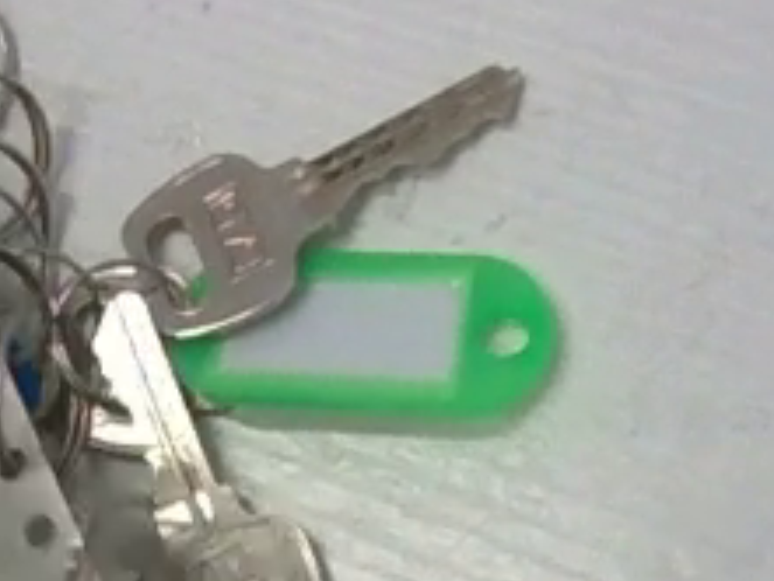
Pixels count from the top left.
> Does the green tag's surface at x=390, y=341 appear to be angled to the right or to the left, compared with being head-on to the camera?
to the left
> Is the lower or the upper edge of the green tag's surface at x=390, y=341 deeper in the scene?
the upper edge
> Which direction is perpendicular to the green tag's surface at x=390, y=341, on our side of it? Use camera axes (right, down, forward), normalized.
[-0.17, -0.34, -0.93]
